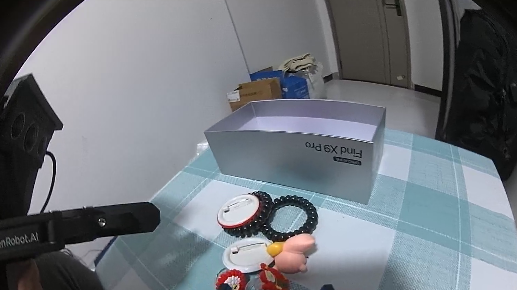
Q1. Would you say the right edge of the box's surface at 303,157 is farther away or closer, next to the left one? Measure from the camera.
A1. Closer

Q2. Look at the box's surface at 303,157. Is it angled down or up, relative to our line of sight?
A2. Down

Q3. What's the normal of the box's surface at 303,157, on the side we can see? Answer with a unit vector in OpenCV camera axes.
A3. (-0.54, 0.49, -0.68)

